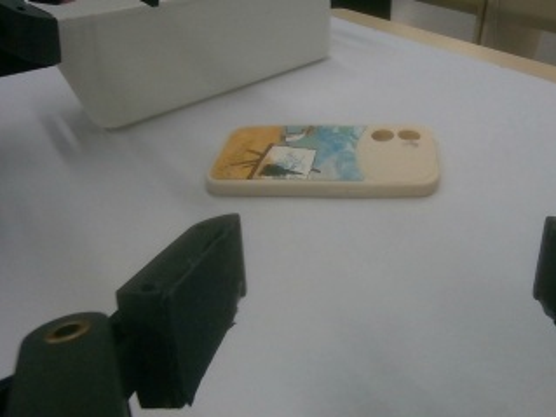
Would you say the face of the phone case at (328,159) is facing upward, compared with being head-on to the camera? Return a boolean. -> true
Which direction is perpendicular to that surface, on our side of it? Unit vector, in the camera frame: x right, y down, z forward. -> (-0.16, -0.71, -0.68)
